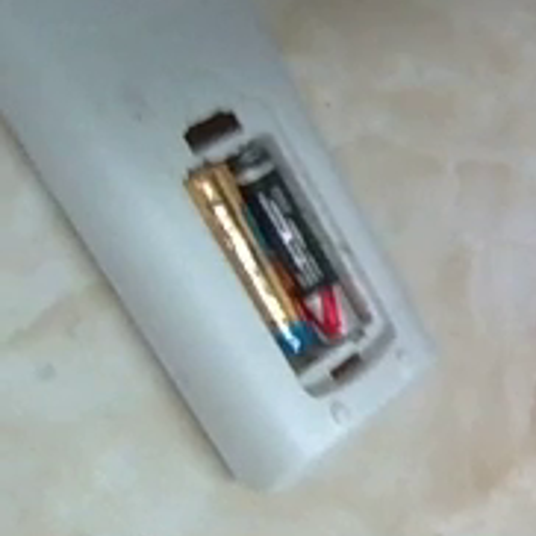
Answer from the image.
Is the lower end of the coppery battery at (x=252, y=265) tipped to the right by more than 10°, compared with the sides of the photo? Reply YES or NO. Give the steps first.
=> Ends: lower (x=306, y=358); upper (x=197, y=168)
Result: YES
